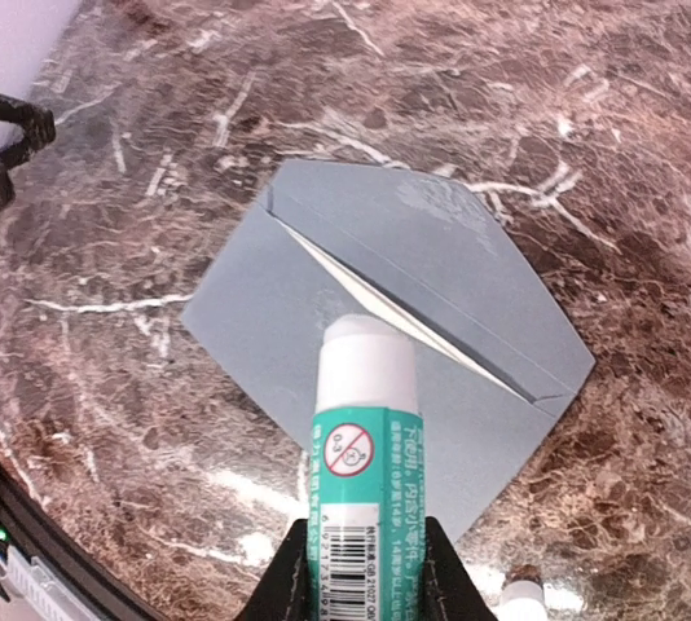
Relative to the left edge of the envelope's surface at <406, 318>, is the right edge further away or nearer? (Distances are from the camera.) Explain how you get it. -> Normal (right, down, forward): (-0.35, -0.18, -0.92)
Result: Nearer
